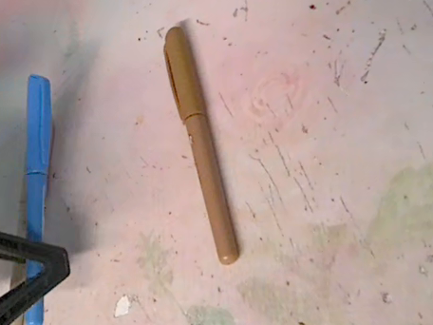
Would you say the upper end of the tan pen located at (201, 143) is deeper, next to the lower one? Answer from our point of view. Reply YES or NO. YES
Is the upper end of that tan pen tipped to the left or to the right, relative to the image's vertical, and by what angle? Left by 15°.
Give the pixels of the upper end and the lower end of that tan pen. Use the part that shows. (170, 26) and (232, 263)
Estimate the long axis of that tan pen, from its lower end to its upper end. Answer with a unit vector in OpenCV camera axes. x=-0.25, y=-0.90, z=0.35
